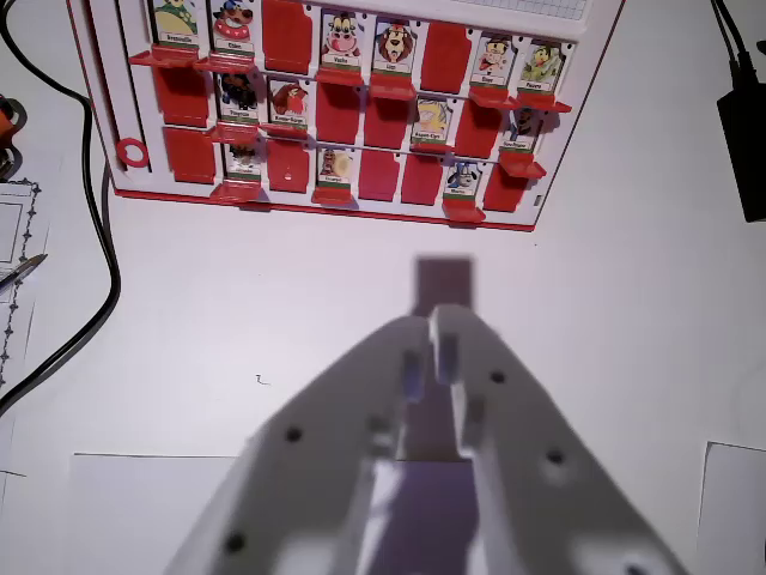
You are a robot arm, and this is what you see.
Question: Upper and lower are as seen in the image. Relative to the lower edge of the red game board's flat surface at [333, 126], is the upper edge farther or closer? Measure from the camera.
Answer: Closer

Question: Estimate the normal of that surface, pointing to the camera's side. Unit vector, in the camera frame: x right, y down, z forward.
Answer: (0.07, 0.63, -0.77)

